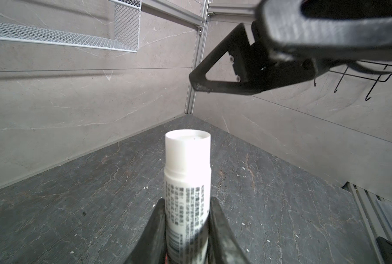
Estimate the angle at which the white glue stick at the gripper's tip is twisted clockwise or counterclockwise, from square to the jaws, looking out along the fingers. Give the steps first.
Ends: upper (188, 129); lower (188, 263)
Axis, lower to upper (right, down, forward): x=0.01, y=-0.99, z=-0.13
Fingers: x=-0.06, y=-0.49, z=0.87
Result: 0 degrees
